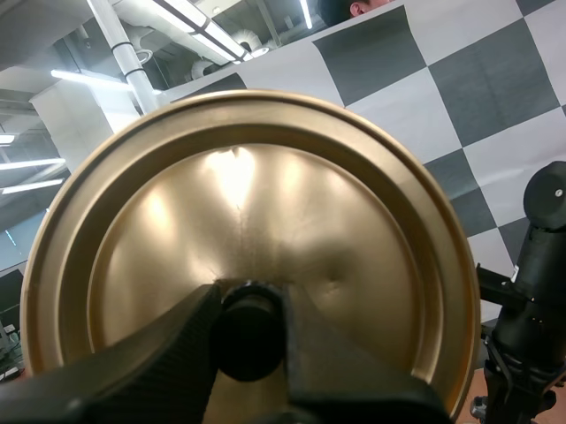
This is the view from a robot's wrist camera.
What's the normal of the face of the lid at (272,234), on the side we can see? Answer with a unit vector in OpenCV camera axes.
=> [-0.03, 0.01, -1.00]
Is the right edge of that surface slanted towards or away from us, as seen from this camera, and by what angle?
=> Towards us by 3°
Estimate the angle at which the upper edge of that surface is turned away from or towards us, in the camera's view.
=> Towards us by 4°
